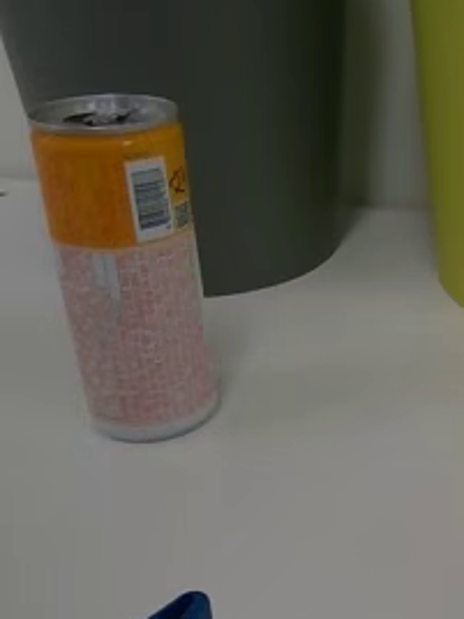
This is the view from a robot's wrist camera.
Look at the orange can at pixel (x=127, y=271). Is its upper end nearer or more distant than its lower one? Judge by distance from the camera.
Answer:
nearer
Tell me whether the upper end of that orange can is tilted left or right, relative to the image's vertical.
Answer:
left
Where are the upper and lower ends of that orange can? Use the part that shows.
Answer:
(x=93, y=95) and (x=160, y=439)
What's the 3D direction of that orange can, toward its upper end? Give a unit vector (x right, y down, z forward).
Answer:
[-0.12, -0.90, -0.43]
